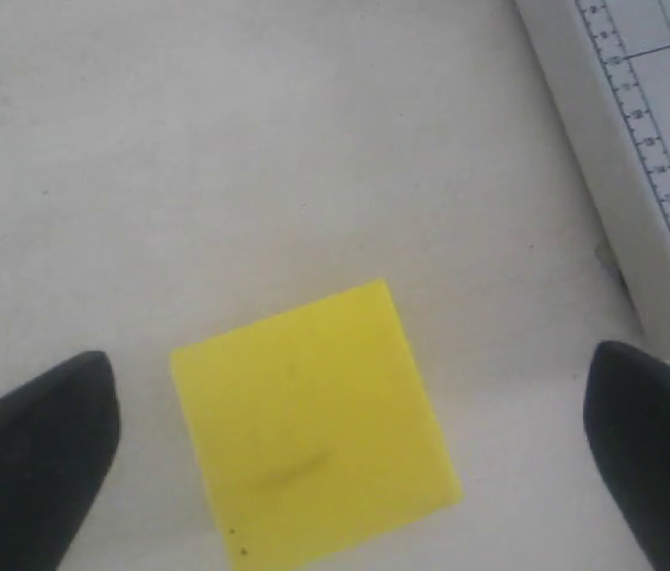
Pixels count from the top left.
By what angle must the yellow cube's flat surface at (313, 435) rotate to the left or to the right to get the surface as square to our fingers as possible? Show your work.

Normal (right, down, forward): (0.05, -0.15, -0.99)
Fingers: (0.00, -0.39, 0.92)
Result: turn it 3 degrees left

